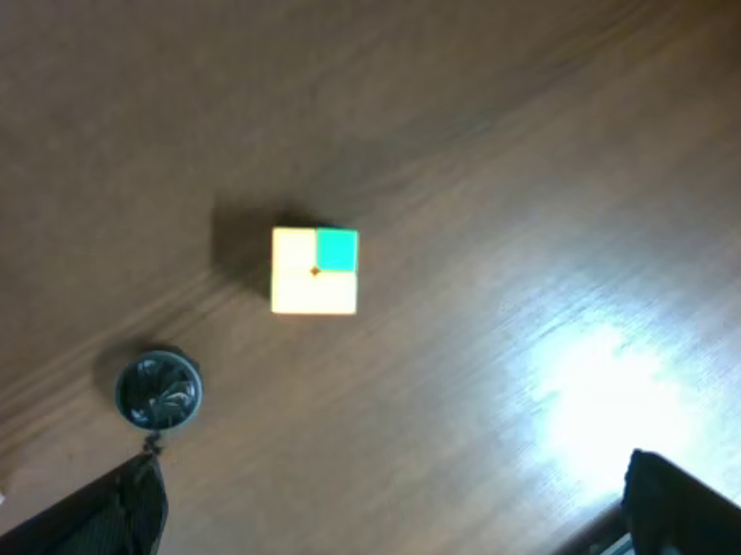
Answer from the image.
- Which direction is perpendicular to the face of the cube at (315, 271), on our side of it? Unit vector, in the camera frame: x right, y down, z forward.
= (0.15, 0.09, -0.99)
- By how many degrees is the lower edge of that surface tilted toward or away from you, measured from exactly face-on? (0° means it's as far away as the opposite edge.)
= 4° away.
